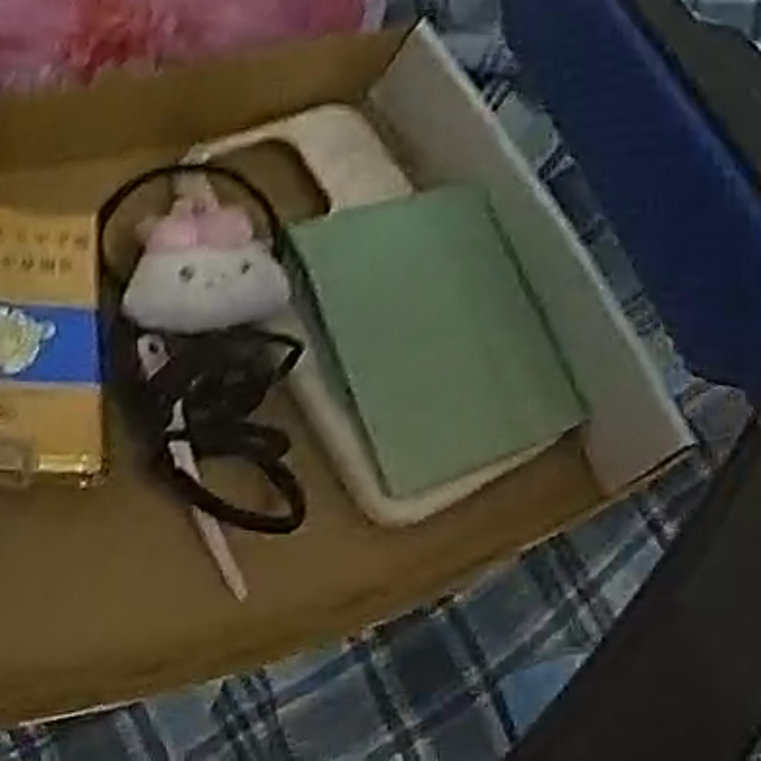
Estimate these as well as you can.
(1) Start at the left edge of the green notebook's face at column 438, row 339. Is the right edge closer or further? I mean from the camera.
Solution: Further.
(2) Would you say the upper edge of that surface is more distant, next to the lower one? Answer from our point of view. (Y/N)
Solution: Y
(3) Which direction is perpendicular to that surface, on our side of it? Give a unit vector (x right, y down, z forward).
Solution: [0.42, -0.33, -0.85]
